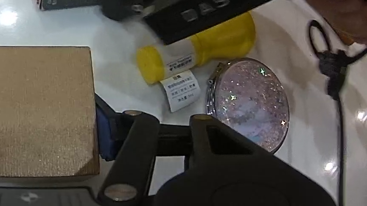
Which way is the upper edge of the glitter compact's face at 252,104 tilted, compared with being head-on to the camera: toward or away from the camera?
away

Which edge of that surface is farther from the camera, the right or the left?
right

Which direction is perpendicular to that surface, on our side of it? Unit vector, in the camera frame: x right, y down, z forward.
(0.45, -0.28, -0.85)

